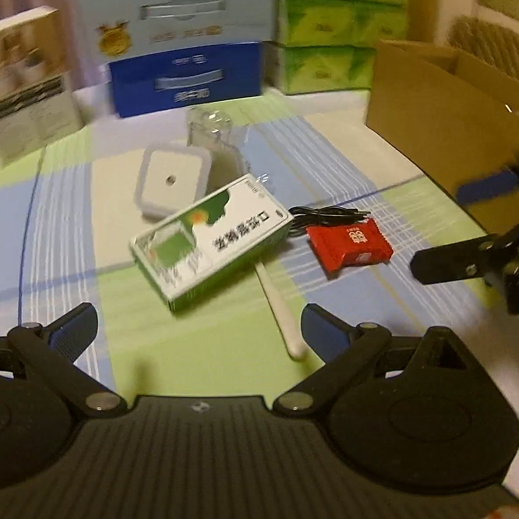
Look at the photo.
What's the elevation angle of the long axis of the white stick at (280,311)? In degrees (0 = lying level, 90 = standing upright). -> 2°.
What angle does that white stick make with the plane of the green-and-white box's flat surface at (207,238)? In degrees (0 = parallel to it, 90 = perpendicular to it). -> 15°.
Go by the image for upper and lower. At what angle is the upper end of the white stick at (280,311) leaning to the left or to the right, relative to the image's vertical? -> 26° left.
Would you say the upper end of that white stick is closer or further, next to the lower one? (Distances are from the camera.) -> Further.
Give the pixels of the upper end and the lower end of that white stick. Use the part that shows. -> (257,263) and (303,358)
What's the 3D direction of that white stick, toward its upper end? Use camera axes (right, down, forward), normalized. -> [-0.37, -0.72, 0.58]
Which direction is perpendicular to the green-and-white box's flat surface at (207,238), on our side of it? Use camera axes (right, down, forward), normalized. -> [0.18, -0.44, -0.88]
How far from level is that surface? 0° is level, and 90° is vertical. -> 13°.
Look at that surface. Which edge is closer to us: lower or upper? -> Lower.
